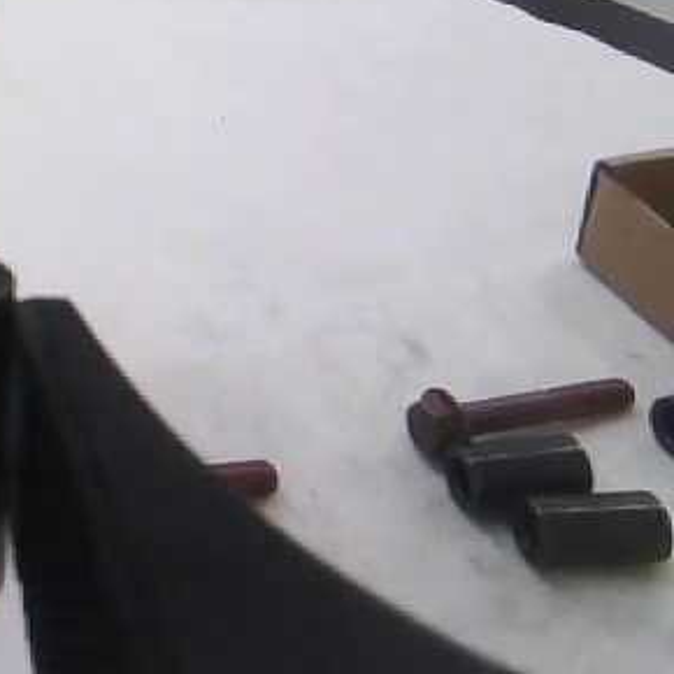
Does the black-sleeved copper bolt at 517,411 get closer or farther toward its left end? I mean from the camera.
closer
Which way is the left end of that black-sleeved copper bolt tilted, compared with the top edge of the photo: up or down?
down
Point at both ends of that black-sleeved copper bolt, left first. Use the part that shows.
407,427 and 634,393
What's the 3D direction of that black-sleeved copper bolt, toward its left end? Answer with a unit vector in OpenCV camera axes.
[-0.81, 0.13, -0.57]
